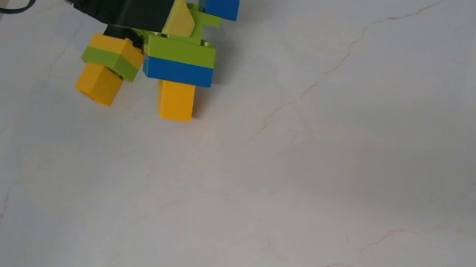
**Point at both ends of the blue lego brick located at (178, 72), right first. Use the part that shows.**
(212, 78) and (143, 66)

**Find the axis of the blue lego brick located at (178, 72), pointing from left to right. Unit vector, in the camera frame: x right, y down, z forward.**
x=0.94, y=0.10, z=0.33

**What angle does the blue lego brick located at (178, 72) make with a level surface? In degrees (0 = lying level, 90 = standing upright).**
46 degrees

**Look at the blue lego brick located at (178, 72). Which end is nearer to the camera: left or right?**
Left

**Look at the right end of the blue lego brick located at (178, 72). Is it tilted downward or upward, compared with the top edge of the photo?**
Down

